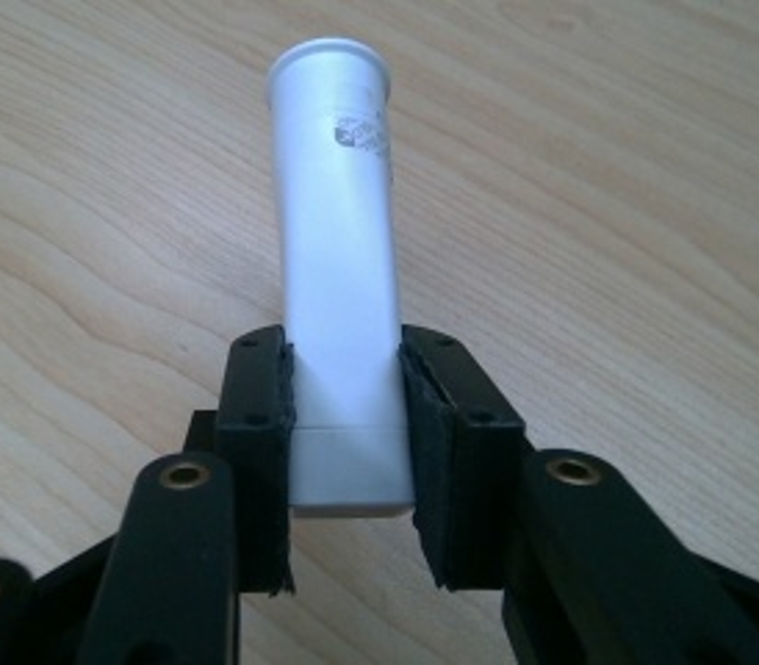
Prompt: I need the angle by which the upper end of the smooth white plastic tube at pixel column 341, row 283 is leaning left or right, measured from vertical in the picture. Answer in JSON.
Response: {"direction": "left", "degrees": 3}

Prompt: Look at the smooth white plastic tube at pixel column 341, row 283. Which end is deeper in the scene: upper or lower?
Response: the upper end

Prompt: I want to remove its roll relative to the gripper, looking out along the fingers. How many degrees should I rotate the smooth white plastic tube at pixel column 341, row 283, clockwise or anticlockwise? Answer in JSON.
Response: {"turn": "clockwise", "degrees": 3}

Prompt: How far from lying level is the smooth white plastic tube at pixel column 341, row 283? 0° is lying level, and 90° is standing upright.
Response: 22 deg

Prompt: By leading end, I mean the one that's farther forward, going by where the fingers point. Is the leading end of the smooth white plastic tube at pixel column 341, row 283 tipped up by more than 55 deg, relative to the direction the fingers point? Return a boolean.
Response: true

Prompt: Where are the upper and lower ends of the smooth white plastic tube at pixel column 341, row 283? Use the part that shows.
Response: column 328, row 39 and column 352, row 514

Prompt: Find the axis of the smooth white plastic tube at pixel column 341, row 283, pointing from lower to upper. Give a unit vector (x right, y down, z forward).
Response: [-0.05, -1.00, 0.07]

